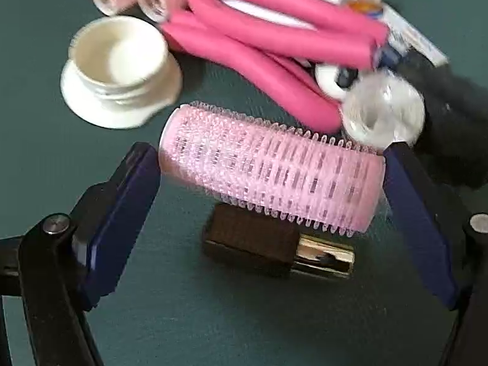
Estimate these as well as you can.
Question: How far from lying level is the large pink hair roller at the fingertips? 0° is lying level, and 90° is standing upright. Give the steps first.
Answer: Ends: right x=379, y=199; left x=162, y=132
Axis, left to right (right, down, forward): x=0.93, y=0.31, z=-0.20
Up: x=0.14, y=-0.44, z=-0.89
Result: 9°

